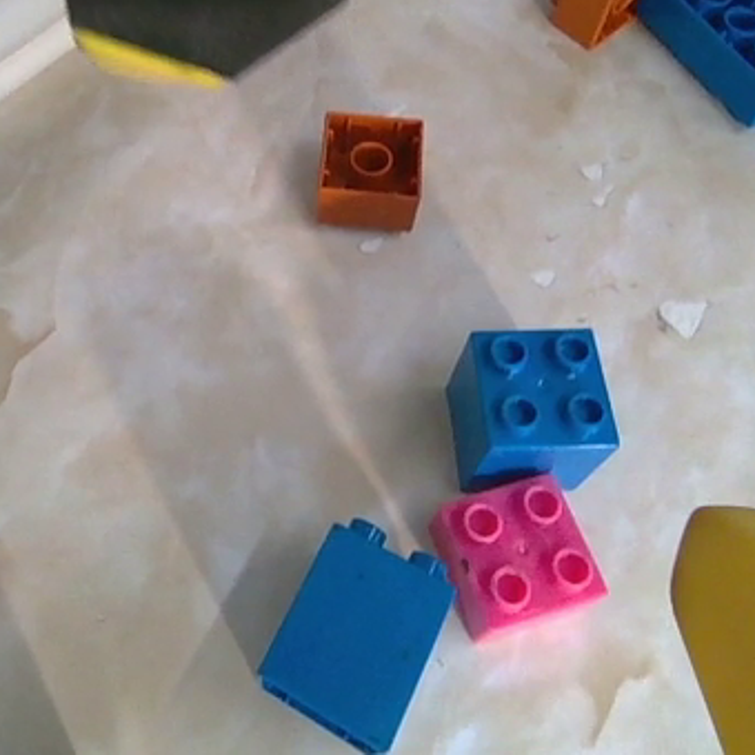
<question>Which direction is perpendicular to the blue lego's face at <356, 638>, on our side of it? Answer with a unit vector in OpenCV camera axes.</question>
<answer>(0.10, -0.38, -0.92)</answer>
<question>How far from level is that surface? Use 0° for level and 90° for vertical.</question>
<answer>0 degrees</answer>
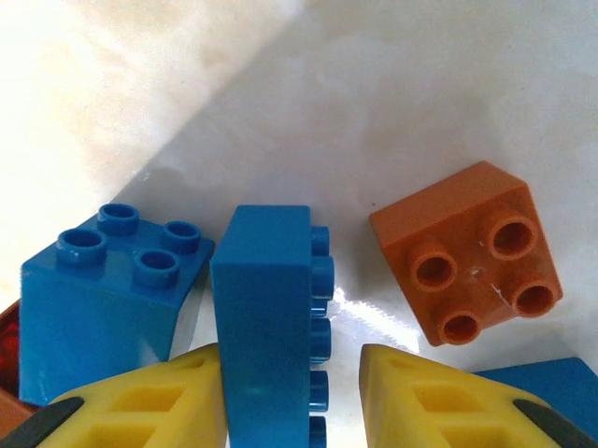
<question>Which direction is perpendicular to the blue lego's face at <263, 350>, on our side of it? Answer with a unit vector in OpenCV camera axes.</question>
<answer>(-0.03, 0.36, -0.93)</answer>
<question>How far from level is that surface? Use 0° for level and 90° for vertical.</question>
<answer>2 degrees</answer>
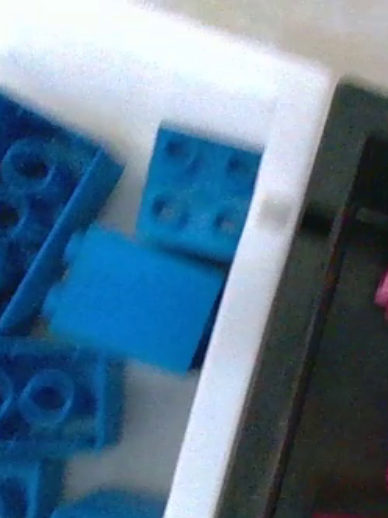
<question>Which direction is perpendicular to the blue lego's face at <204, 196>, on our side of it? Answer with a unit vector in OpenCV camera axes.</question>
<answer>(-0.29, -0.13, -0.95)</answer>
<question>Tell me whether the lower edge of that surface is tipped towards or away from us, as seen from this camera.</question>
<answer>towards</answer>
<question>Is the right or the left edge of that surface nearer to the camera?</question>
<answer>right</answer>
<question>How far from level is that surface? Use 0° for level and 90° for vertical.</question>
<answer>6 degrees</answer>
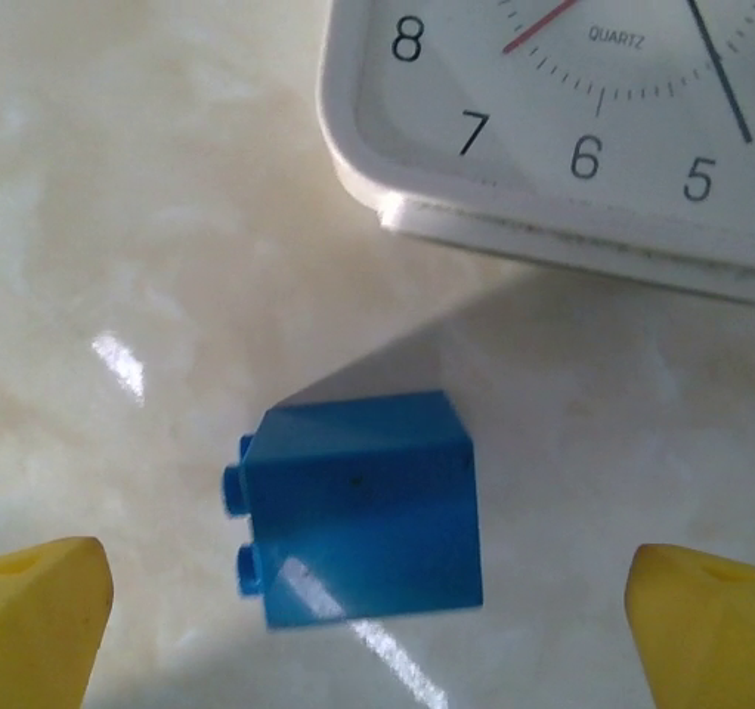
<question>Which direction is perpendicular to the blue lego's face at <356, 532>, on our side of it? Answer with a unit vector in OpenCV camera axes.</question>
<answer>(0.05, 0.16, -0.99)</answer>
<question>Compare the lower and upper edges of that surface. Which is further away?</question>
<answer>lower</answer>
